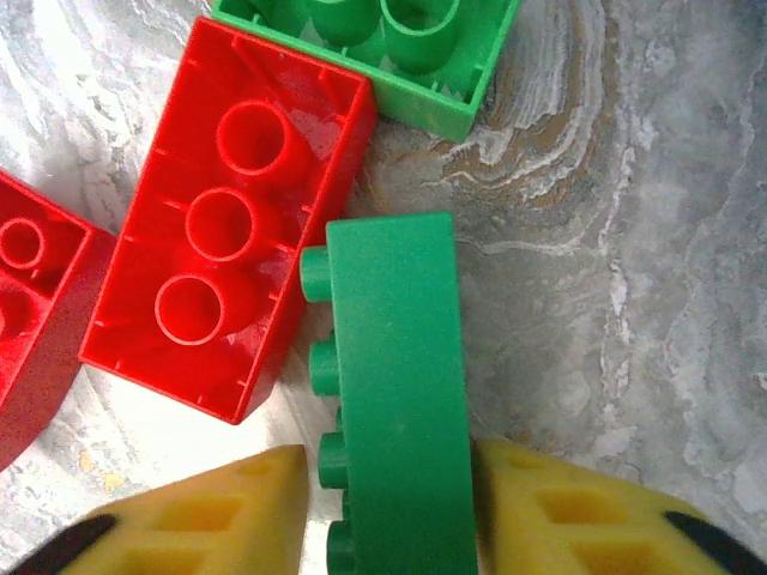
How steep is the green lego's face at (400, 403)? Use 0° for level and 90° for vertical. 2°
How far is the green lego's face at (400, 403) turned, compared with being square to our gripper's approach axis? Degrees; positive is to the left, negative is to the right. 2
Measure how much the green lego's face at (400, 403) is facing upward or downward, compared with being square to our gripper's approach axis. 23° up
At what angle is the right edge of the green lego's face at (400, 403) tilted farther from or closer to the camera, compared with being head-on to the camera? 0°
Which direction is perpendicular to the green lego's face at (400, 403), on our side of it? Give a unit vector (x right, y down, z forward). (-0.04, 0.05, -1.00)
